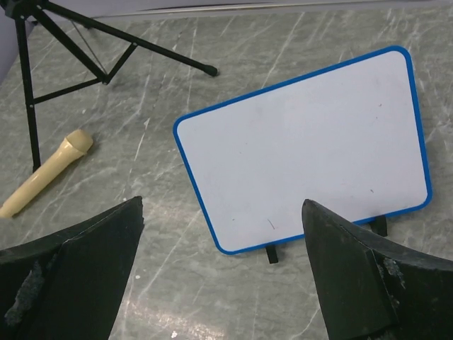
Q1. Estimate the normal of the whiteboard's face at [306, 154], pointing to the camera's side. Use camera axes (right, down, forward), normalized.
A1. [-0.10, 0.29, -0.95]

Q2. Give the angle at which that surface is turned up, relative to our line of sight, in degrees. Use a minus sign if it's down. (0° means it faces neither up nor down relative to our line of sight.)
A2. -14

